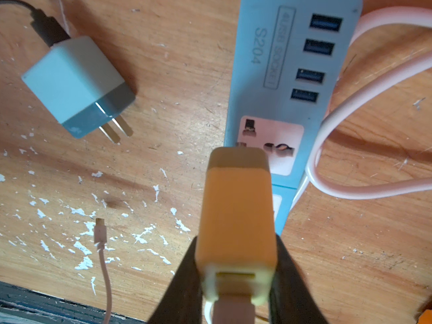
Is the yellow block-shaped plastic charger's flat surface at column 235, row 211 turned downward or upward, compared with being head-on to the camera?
up
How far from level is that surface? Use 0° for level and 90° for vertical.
71 degrees
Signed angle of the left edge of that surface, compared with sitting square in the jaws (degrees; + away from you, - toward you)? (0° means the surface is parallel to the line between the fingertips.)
2
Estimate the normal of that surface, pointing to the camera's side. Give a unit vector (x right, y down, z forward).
(-0.12, -0.53, -0.84)
